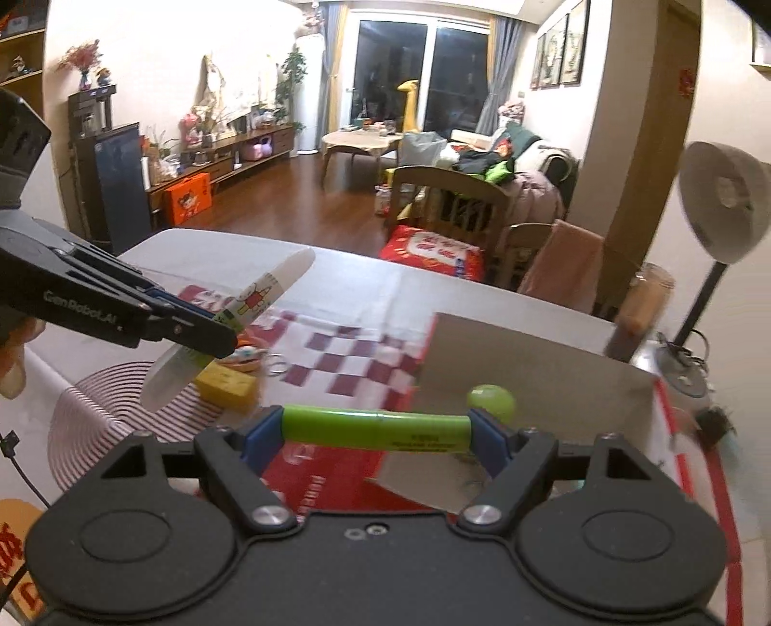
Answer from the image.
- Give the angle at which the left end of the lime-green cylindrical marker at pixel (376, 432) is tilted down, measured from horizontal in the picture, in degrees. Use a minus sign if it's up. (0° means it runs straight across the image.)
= -4
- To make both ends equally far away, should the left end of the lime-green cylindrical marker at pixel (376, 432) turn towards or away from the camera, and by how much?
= Turn it away from the camera by 3°.
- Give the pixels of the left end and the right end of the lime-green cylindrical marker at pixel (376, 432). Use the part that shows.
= (282, 423) and (471, 436)
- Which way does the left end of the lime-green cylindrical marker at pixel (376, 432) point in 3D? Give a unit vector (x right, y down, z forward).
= [-1.00, -0.08, -0.04]
